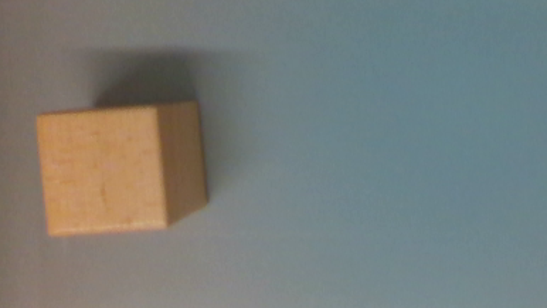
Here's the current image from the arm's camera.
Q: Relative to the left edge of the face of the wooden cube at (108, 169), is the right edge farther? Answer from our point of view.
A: no
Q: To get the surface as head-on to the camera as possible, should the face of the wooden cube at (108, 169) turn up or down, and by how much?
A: turn it up by 6 degrees
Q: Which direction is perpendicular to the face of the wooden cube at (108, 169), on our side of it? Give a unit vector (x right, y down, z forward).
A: (-0.25, 0.08, -0.97)
